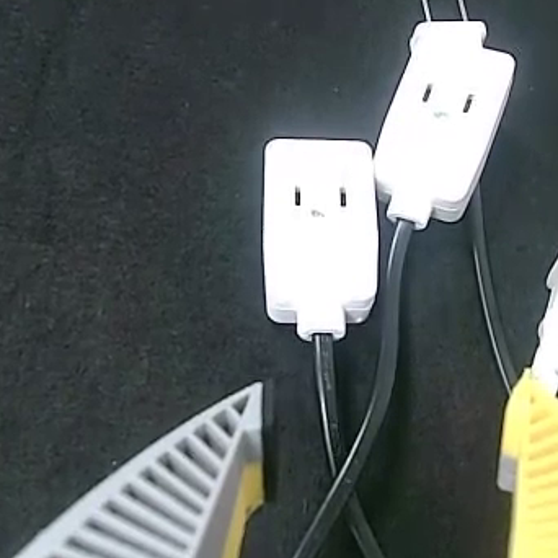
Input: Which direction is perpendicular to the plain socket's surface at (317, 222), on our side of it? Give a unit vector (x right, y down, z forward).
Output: [0.03, -0.42, -0.91]
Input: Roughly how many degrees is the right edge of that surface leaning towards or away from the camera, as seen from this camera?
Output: 5° away
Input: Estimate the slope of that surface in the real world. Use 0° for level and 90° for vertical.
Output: 3°
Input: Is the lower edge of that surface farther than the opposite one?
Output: no
